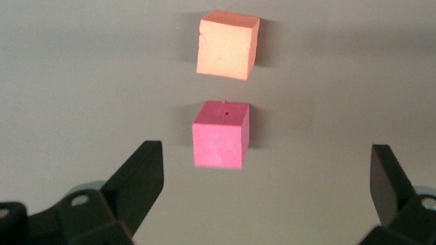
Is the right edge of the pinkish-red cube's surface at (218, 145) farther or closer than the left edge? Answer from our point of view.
closer

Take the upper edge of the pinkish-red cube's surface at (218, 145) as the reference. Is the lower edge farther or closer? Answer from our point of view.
farther

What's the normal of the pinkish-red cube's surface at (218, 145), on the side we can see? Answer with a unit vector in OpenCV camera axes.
[-0.25, 0.48, -0.84]

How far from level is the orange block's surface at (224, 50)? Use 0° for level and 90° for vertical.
1°

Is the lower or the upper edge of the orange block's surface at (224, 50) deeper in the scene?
lower

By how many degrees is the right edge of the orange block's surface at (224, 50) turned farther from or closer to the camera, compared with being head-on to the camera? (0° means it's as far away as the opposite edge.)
closer by 13°

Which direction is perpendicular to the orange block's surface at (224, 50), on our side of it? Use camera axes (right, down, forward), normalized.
[-0.21, 0.50, -0.84]

